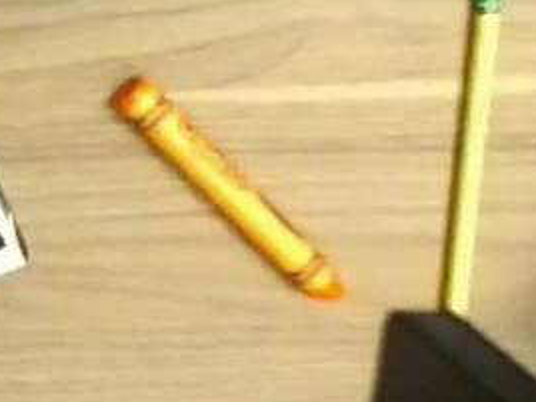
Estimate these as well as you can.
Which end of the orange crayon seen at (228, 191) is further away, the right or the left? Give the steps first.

Ends: right (338, 300); left (122, 85)
Axis, left to right (right, down, forward): x=0.62, y=0.66, z=0.43
Result: Right

